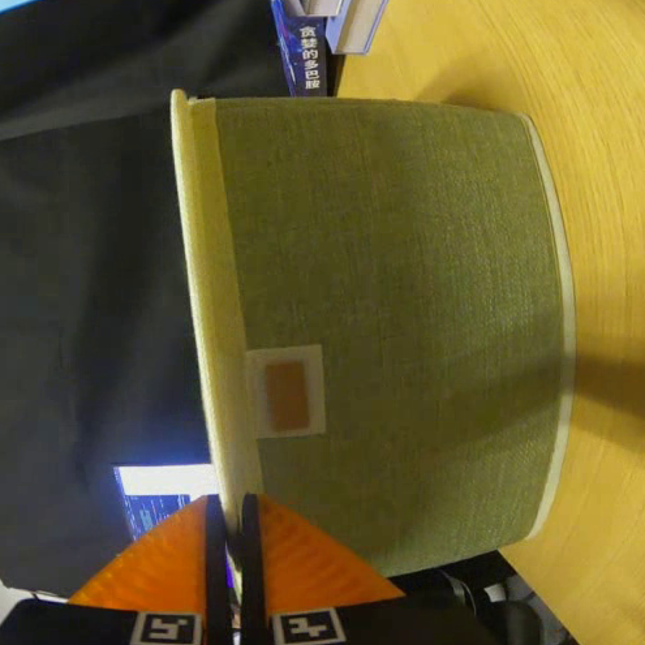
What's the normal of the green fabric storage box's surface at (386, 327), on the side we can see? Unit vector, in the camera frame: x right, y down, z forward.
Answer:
(0.24, 0.08, -0.97)
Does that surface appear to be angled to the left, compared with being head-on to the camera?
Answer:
No.
